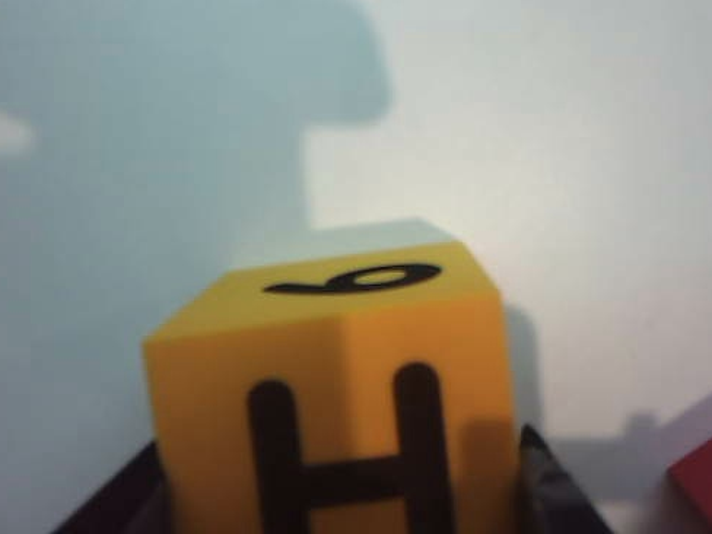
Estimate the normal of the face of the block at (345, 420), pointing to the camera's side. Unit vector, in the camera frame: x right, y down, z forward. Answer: [-0.05, 0.18, -0.98]
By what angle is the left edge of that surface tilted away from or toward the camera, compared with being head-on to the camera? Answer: away by 4°
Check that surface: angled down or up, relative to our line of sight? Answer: down
